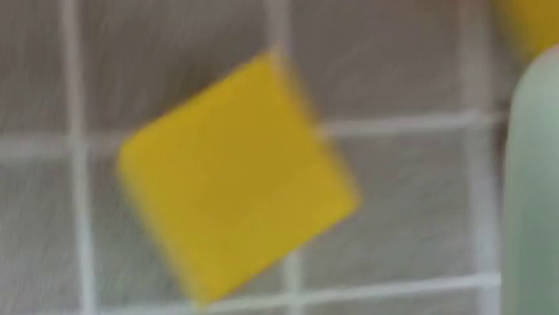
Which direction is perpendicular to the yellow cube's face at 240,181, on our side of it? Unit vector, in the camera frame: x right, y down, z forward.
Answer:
x=0.26, y=-0.18, z=-0.95
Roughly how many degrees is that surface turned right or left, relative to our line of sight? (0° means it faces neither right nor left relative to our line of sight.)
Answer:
12 deg right
